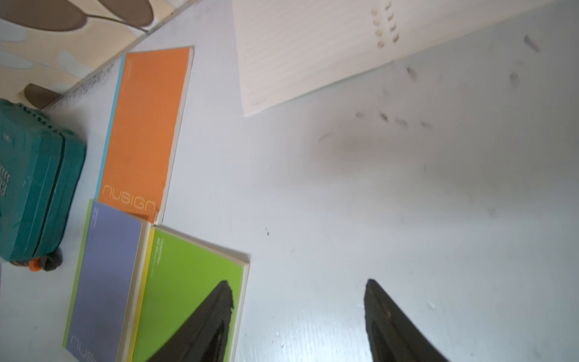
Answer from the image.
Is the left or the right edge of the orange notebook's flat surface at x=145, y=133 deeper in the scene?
left
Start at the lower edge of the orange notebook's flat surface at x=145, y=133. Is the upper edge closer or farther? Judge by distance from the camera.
farther
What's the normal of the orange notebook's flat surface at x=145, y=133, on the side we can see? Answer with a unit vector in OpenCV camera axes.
x=-0.38, y=-0.10, z=-0.92
